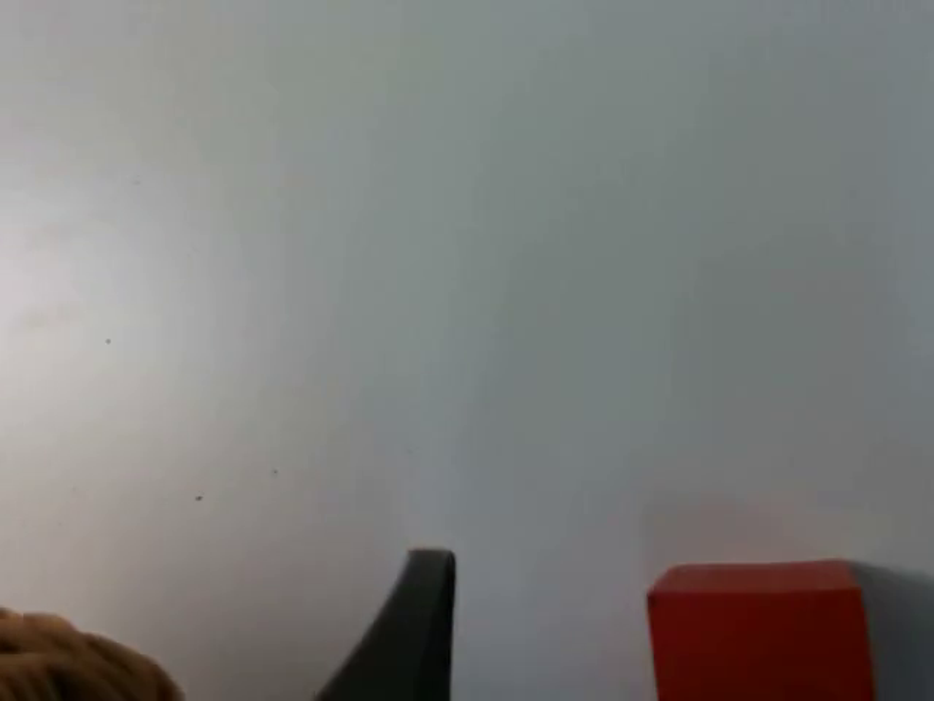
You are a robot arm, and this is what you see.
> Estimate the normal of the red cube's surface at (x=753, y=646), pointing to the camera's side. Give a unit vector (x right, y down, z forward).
(-0.35, -0.24, -0.91)
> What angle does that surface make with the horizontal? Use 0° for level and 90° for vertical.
6°.
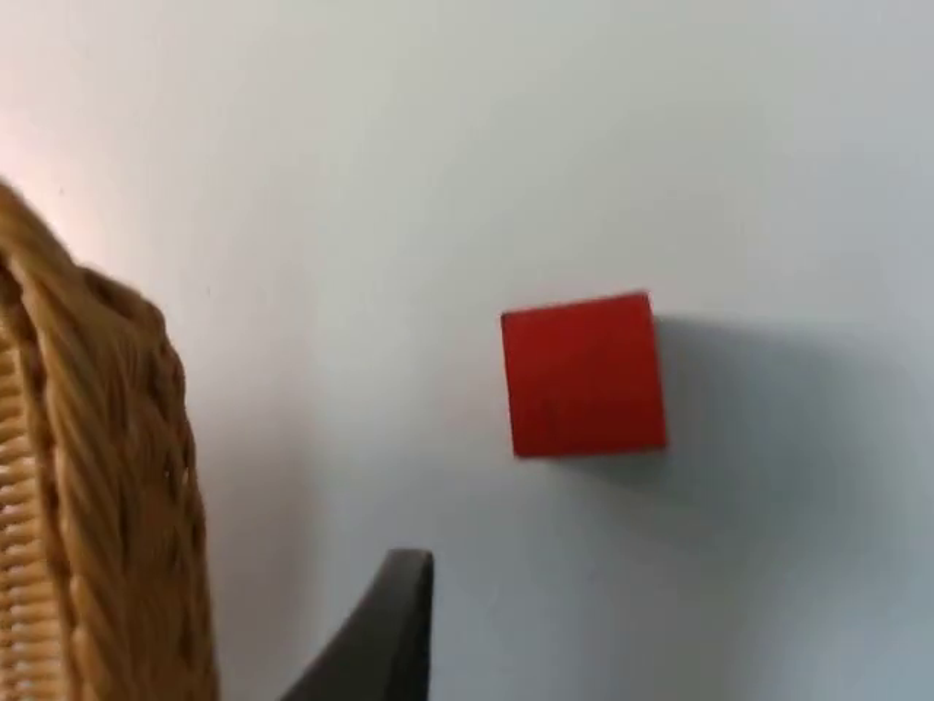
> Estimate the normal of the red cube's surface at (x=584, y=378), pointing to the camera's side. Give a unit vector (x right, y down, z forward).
(-0.26, -0.19, -0.95)
